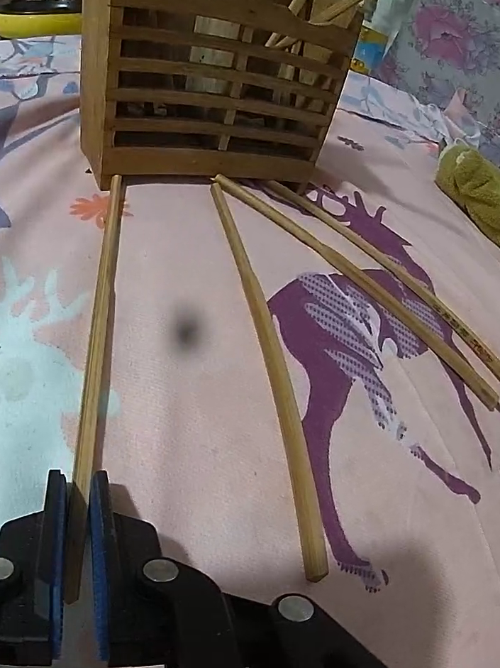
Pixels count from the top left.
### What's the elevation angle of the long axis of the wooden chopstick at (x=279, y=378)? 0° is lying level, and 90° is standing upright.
0 degrees

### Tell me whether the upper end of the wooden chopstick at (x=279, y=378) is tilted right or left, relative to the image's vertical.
left

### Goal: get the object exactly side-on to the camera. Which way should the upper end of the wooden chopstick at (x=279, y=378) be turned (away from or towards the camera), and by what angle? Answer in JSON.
{"turn": "towards", "degrees": 37}

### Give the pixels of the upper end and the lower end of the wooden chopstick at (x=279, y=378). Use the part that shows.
(x=212, y=183) and (x=317, y=580)

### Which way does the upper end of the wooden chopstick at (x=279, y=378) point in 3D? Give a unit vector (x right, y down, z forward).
(-0.22, -0.78, 0.58)

